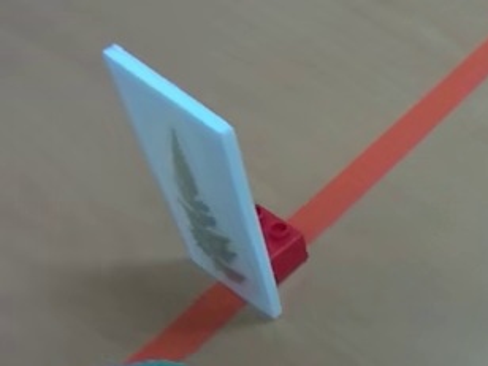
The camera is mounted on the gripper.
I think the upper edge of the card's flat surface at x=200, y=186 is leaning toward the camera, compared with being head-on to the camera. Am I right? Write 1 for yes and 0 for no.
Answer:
1
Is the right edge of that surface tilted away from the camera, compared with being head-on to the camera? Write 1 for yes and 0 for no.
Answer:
0
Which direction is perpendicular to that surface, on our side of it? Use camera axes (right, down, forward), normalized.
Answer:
x=-0.74, y=0.54, z=-0.39
